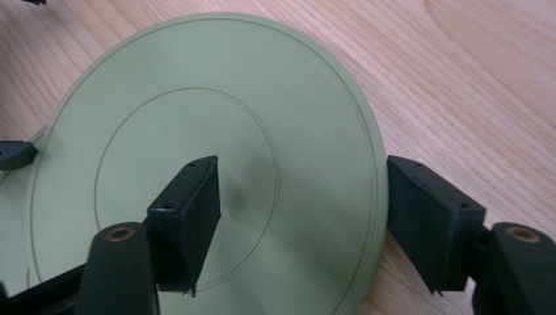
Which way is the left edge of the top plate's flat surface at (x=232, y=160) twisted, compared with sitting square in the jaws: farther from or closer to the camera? farther from the camera
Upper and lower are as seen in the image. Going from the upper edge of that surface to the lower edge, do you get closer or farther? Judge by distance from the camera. closer
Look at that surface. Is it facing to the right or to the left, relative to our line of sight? to the left
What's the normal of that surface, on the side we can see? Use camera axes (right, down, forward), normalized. (-0.18, -0.18, -0.97)
